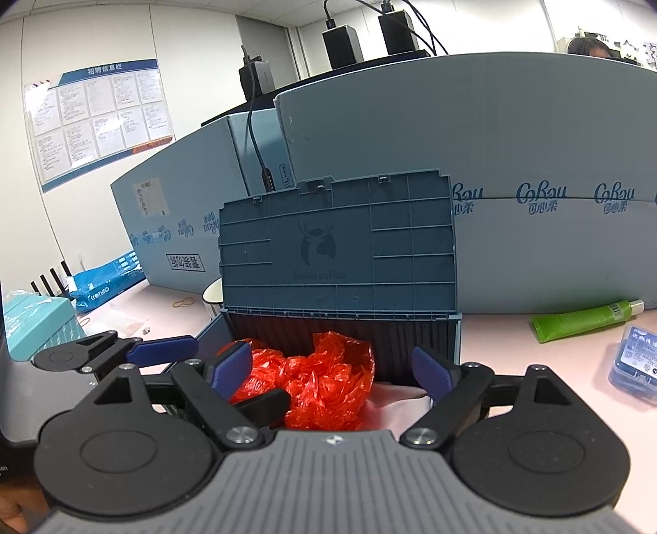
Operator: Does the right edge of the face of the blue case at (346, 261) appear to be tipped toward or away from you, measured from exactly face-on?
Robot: Toward
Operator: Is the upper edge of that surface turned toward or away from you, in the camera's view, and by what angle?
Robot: 1° toward
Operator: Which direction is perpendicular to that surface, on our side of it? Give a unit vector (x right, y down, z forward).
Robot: x=-0.42, y=0.04, z=-0.91
